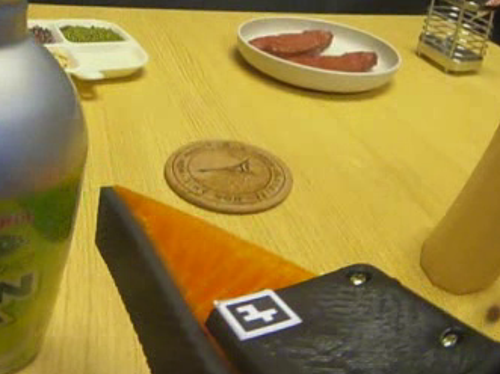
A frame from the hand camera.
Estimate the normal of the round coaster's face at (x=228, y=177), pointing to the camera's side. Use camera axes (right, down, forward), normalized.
x=0.27, y=-0.75, z=-0.60
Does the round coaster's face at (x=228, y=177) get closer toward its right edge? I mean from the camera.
No.
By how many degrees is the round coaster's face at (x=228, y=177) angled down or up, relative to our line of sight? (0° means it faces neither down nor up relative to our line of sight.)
52 deg up.
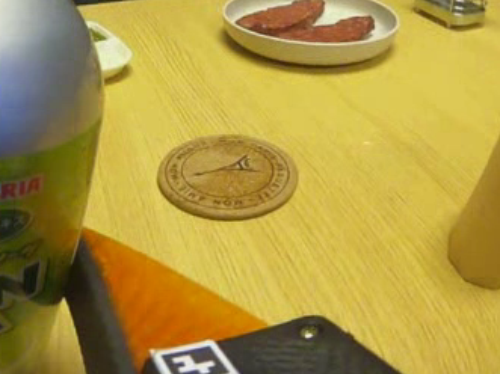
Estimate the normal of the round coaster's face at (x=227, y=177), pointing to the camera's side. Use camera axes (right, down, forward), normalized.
x=0.17, y=-0.75, z=-0.64
